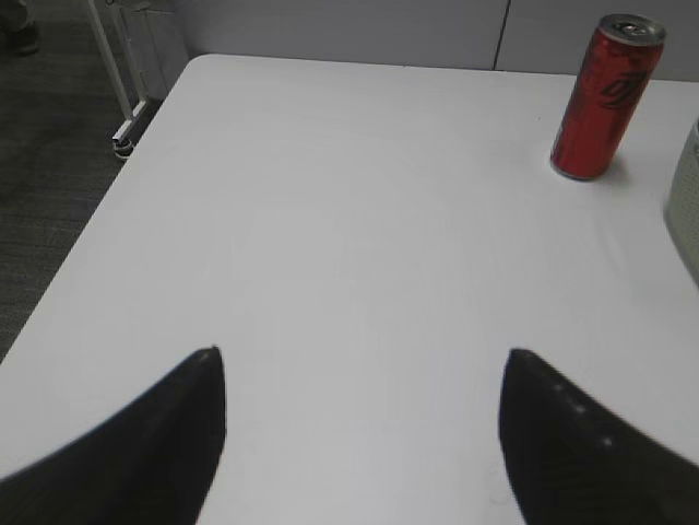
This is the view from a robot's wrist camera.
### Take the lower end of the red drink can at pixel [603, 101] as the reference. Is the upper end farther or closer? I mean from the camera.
closer

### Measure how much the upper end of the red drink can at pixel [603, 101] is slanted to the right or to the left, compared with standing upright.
to the left by 1°

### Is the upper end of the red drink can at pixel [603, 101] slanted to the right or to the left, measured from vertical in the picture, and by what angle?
to the right by 21°

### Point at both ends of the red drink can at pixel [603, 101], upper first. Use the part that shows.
[635, 15] and [573, 178]

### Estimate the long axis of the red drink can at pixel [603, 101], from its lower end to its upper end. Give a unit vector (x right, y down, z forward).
x=-0.03, y=-0.63, z=-0.78

